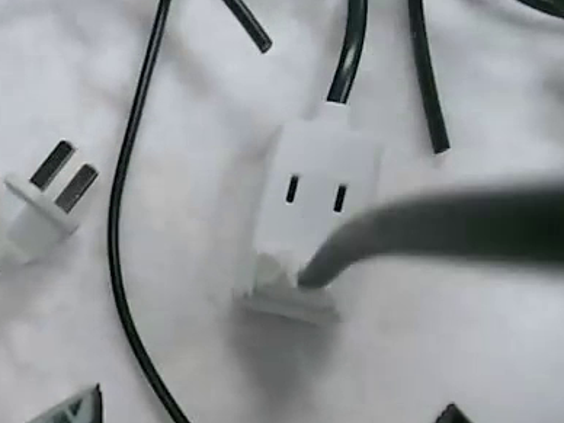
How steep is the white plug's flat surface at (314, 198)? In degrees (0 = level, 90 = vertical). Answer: 4 degrees
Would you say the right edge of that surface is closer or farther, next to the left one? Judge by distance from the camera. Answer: Farther
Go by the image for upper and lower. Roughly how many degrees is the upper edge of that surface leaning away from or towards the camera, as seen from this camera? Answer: Away by 7 degrees
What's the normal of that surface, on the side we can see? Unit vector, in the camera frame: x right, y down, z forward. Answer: [0.12, -0.11, -0.99]
